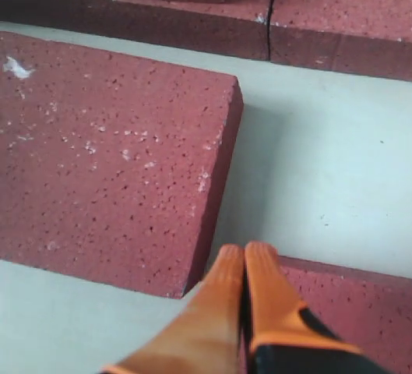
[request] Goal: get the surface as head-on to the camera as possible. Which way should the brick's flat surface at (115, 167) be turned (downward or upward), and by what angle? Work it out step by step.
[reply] Normal (right, down, forward): (-0.17, -0.08, -0.98)
Result: Turn it downward by 8°
